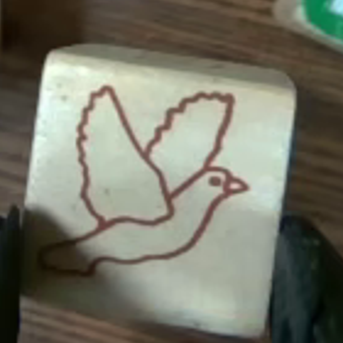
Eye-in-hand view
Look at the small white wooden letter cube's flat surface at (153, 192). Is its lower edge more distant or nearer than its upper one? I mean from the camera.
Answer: More distant
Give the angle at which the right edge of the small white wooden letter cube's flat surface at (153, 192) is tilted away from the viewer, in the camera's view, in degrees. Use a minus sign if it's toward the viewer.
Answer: -6
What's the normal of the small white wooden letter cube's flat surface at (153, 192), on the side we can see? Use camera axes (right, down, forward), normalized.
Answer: x=-0.08, y=0.21, z=-0.97
